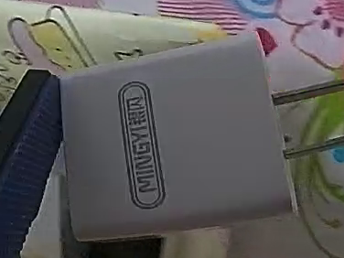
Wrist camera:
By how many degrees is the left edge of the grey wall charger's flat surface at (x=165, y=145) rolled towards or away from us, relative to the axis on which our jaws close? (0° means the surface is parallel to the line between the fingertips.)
Away from us by 9 deg.

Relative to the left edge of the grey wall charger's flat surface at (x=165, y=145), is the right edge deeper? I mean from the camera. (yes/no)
No.

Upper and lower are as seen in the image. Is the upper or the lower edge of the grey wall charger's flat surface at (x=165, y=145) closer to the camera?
The lower edge.

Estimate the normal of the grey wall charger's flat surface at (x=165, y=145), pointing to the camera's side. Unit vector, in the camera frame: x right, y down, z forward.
x=-0.21, y=-0.25, z=-0.95

